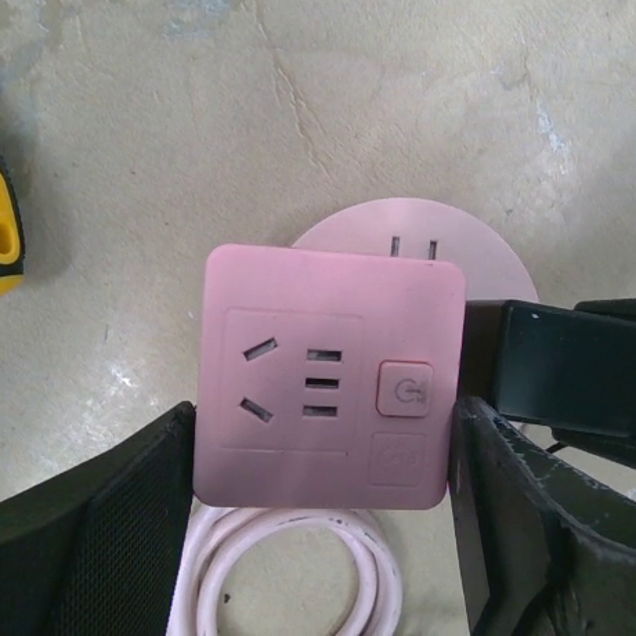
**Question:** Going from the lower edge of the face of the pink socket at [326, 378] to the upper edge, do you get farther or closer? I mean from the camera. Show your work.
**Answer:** Normal (right, down, forward): x=0.06, y=0.09, z=-0.99
Result: Closer.

